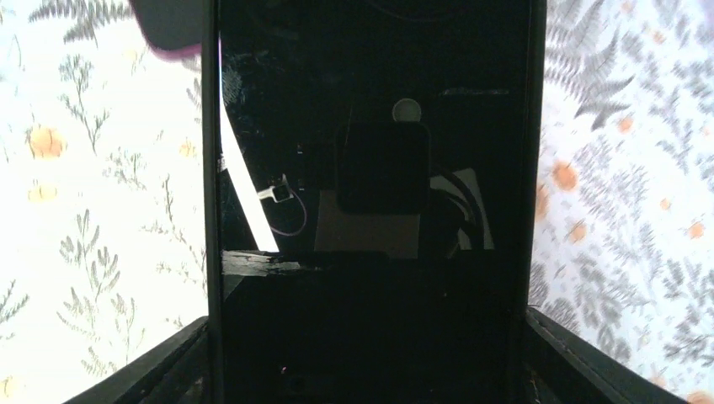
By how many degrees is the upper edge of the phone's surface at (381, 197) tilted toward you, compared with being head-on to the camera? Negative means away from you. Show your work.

Normal (right, down, forward): x=0.04, y=0.10, z=-0.99
Result: 5

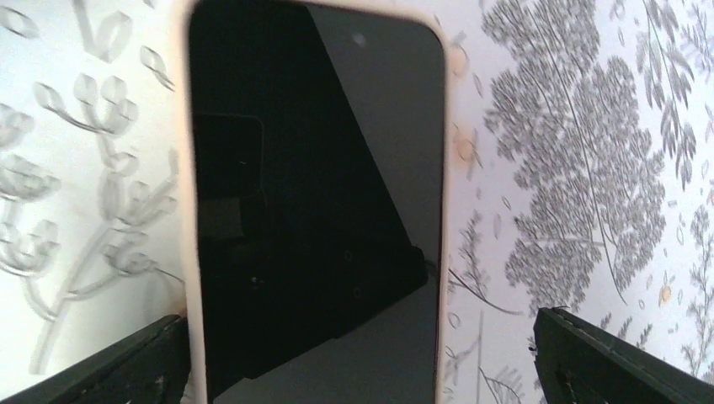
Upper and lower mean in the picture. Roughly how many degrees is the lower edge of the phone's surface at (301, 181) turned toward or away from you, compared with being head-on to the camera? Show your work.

Normal (right, down, forward): x=0.40, y=0.11, z=-0.91
Result: 3 degrees away from me.

